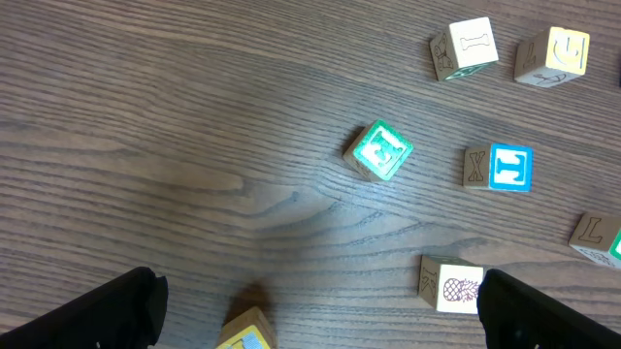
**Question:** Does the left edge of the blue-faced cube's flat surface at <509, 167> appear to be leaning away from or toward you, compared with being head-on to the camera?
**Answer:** toward me

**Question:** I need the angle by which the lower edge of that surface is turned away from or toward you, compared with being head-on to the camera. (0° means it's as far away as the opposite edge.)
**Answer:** toward me by 6°

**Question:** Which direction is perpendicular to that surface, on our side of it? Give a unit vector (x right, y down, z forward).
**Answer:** (0.09, -0.06, -0.99)

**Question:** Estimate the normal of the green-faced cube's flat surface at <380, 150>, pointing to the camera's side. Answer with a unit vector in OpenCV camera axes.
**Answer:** (0.07, -0.08, -0.99)

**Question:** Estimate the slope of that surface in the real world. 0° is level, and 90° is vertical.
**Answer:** 2°

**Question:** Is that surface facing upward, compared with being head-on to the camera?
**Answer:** yes

